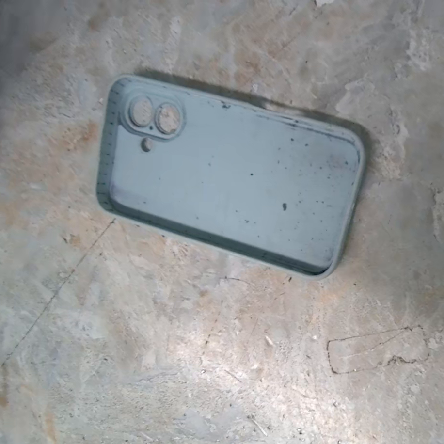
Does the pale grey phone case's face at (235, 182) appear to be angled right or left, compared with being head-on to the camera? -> Left.
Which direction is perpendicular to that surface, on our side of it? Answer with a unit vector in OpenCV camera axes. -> [-0.45, -0.07, -0.89]
